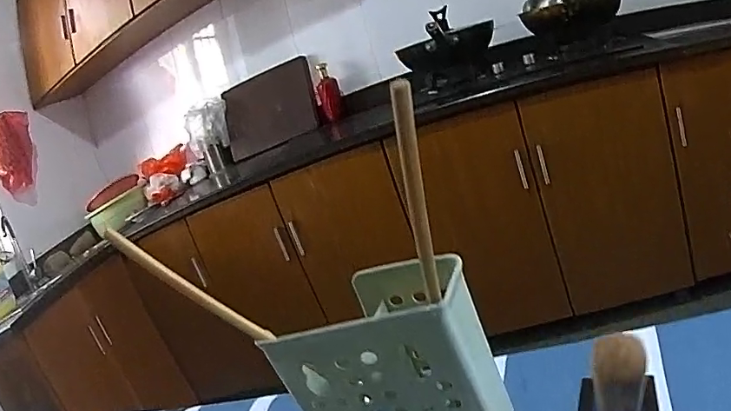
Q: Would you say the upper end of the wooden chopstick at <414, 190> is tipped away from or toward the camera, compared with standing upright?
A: toward
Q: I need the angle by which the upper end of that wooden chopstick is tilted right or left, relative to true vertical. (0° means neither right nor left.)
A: 7 deg right
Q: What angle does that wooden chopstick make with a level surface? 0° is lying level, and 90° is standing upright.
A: 61 deg
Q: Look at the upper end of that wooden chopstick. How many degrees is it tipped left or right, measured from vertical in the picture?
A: 9 deg left
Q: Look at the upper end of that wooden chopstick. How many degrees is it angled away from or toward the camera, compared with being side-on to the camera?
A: 42 deg toward
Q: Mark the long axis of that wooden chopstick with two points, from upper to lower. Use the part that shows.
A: <398, 77> and <436, 303>
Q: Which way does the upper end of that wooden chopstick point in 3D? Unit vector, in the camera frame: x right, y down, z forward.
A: x=-0.20, y=-0.74, z=-0.65
